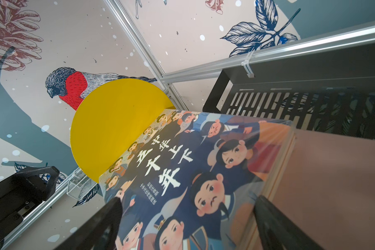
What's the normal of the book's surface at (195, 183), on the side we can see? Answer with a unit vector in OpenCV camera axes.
x=-0.51, y=-0.69, z=-0.51
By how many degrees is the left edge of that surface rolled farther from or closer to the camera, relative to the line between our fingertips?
Farther from the camera by 31°
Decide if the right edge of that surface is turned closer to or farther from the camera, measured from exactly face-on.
Closer to the camera
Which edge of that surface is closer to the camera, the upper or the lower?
The lower edge
